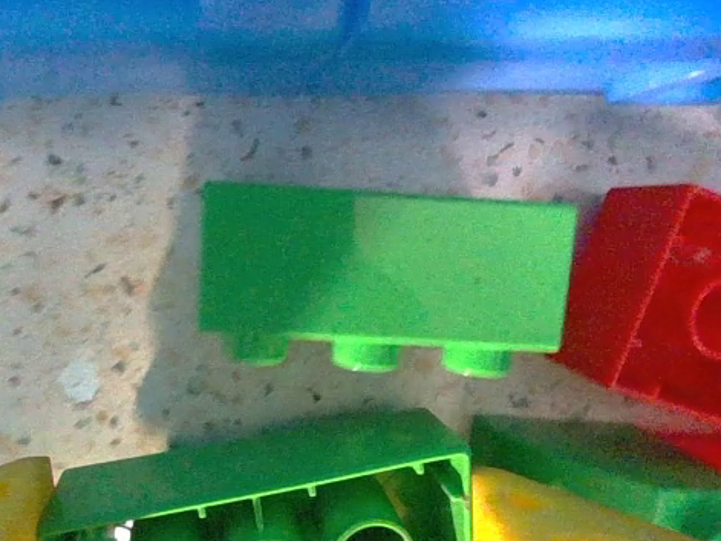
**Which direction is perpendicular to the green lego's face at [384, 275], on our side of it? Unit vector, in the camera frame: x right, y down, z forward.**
x=0.20, y=0.10, z=-0.97

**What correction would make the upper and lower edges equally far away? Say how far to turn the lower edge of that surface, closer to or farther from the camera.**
Turn it 6 degrees closer to the camera

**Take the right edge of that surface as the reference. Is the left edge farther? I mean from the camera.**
No

